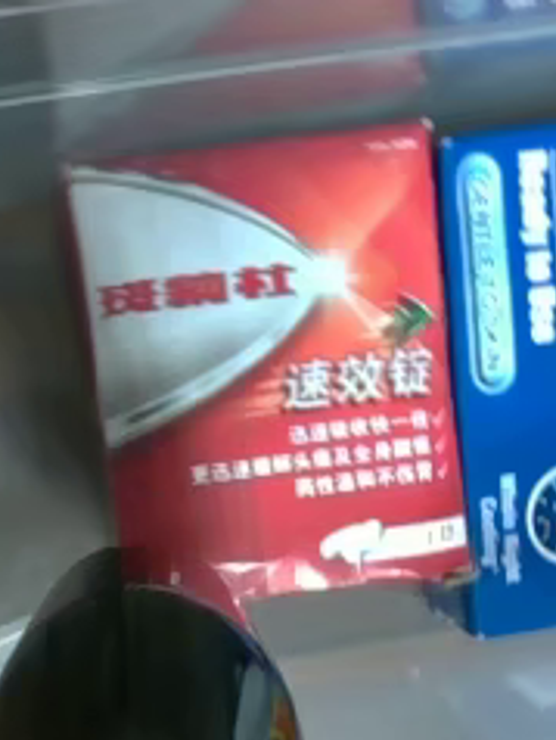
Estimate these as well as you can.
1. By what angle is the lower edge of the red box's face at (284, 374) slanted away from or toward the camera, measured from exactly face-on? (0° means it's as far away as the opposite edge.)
Toward the camera by 2 degrees.
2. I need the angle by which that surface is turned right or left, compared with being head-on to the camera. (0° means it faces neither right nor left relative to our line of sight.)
Right by 14 degrees.
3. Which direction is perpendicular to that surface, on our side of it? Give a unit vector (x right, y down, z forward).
(0.24, -0.04, -0.97)
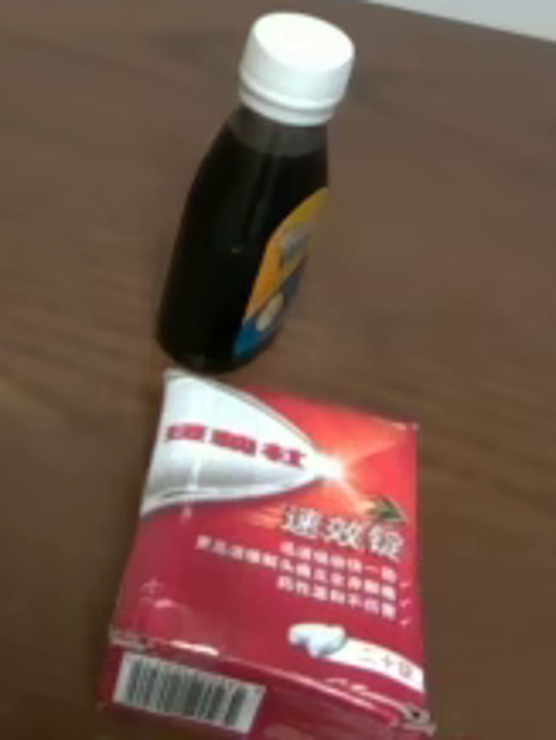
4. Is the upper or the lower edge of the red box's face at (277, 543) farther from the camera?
The upper edge.
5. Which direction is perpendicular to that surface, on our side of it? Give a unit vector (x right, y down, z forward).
(0.21, -0.71, -0.67)
